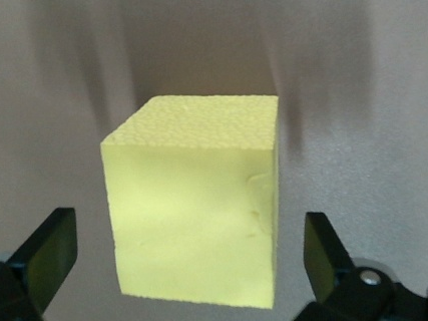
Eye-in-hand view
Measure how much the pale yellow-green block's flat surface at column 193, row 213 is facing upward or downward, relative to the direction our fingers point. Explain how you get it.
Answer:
Normal (right, down, forward): (-0.18, 0.40, -0.90)
Fingers: (0.01, -0.28, 0.96)
Result: down by 8 degrees
